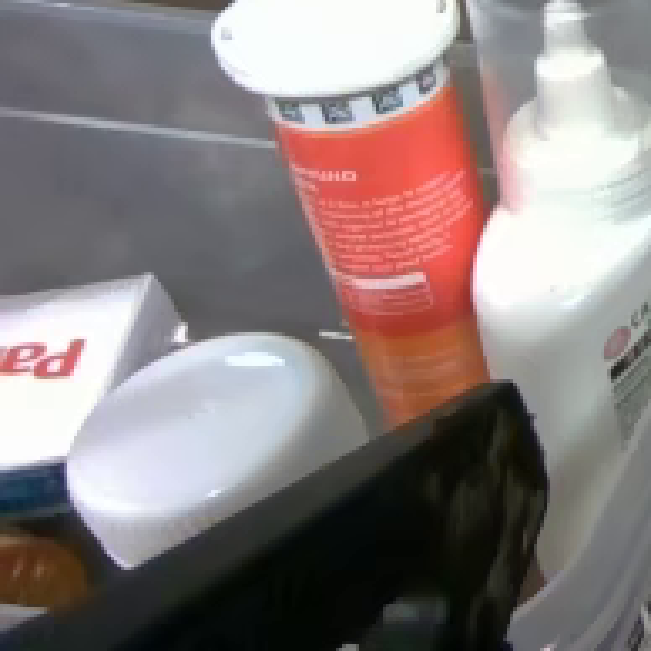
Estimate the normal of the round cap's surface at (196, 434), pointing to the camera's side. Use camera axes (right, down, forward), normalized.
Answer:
[-0.27, -0.64, -0.72]
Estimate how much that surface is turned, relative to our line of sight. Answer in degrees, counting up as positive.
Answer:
38
